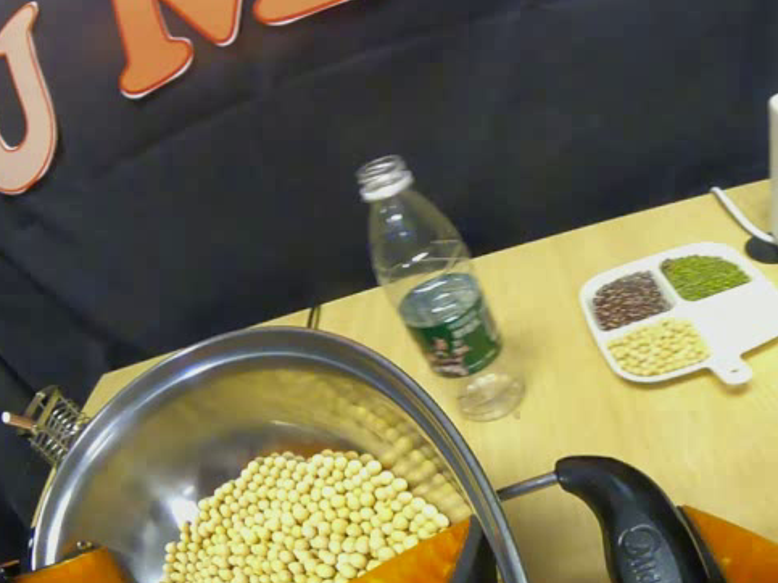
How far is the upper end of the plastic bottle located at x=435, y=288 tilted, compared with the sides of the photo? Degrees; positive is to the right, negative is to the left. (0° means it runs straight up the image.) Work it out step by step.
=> Ends: upper x=377, y=159; lower x=501, y=416
Result: -26
